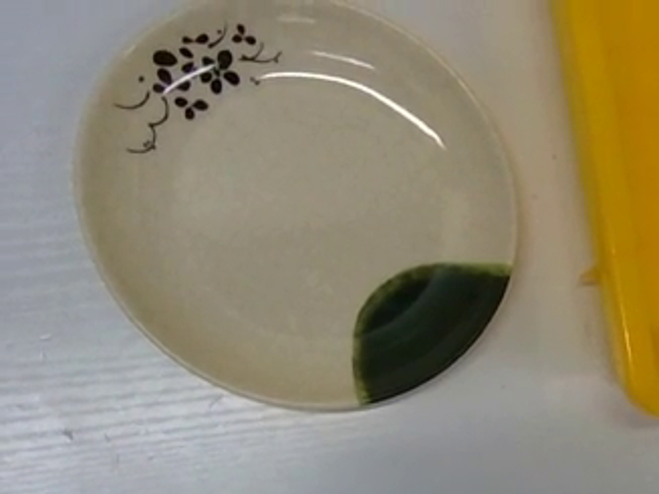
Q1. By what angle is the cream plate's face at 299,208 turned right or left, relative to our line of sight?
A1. left by 3 degrees

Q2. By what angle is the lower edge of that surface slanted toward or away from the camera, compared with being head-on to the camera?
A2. toward the camera by 15 degrees

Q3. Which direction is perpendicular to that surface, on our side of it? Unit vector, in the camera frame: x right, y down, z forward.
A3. x=-0.02, y=-0.22, z=-0.97

